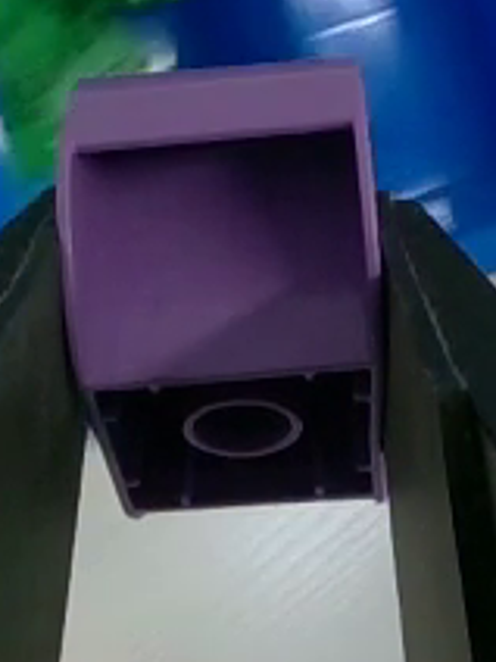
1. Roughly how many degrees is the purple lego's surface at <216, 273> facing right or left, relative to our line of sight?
left by 3°
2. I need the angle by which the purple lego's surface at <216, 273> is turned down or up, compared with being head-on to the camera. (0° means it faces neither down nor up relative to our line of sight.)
up by 7°
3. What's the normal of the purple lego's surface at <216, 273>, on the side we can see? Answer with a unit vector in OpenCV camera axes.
[-0.02, -0.07, -1.00]
